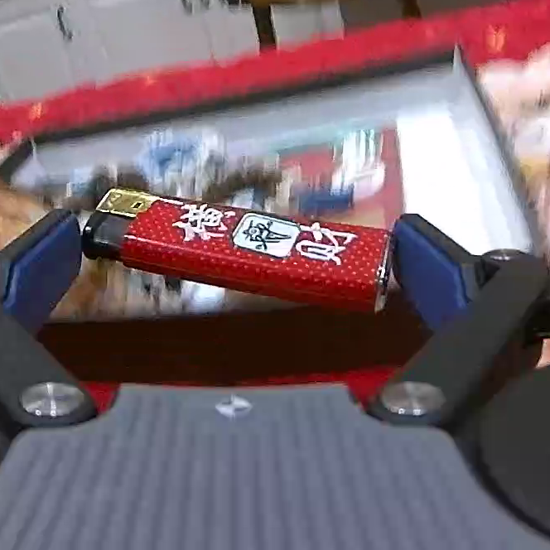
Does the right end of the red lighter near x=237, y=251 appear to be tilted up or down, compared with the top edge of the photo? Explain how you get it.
Ends: right x=389, y=276; left x=87, y=218
Result: down
